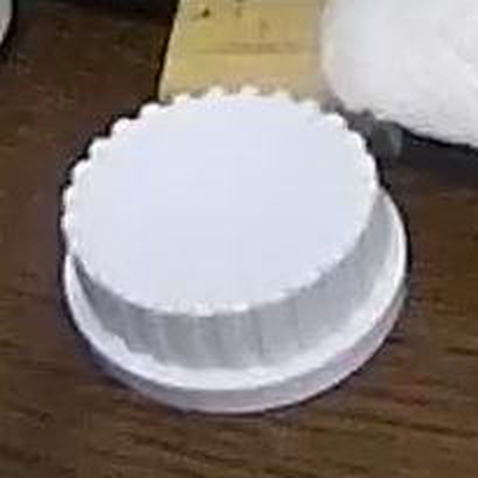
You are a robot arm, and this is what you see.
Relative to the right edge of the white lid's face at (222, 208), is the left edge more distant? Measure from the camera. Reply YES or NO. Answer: YES
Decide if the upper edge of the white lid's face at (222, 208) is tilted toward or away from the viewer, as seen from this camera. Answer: away
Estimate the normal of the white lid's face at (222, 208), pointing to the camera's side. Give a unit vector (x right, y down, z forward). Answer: x=-0.15, y=-0.64, z=-0.75
